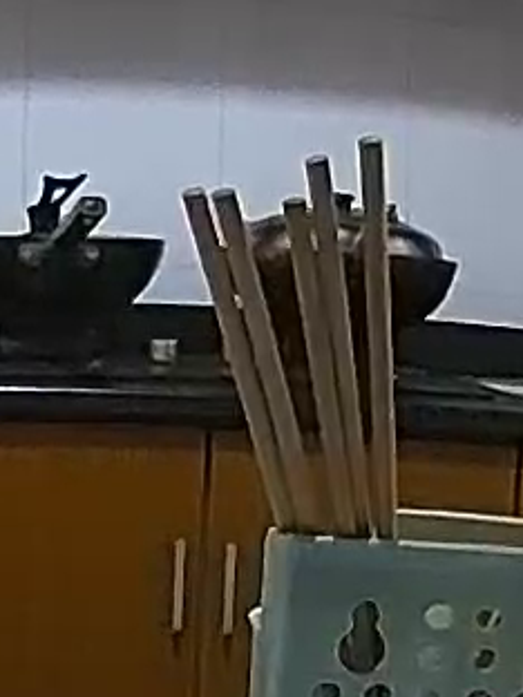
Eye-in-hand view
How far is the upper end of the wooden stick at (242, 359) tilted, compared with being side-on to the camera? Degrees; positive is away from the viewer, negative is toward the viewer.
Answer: -24
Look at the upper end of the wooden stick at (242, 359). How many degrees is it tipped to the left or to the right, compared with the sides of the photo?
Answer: 17° to the left
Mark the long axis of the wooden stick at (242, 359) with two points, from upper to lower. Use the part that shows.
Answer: (190, 190) and (291, 530)
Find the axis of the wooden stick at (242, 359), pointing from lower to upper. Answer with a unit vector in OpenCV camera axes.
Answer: (-0.24, -0.89, -0.39)
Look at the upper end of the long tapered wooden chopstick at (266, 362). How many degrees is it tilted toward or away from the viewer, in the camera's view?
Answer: 24° toward the viewer
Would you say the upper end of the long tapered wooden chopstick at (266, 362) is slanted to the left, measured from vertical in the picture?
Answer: Yes
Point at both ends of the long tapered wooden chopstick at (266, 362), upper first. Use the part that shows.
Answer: (218, 192) and (310, 534)
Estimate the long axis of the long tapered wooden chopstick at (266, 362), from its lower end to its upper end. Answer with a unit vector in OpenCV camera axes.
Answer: (-0.23, -0.89, -0.39)
